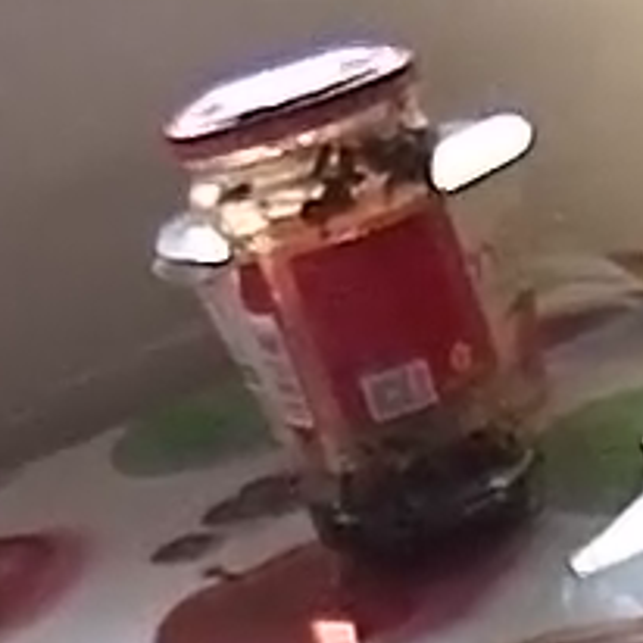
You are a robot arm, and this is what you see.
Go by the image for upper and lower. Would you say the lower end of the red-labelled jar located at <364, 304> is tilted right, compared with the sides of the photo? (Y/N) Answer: Y
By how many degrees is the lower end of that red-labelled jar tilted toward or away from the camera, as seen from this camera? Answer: Away from the camera by 16 deg.
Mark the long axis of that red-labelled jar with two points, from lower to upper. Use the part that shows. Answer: <455, 544> and <270, 66>
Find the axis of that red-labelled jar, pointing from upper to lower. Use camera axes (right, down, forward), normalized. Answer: (0.35, 0.90, 0.26)
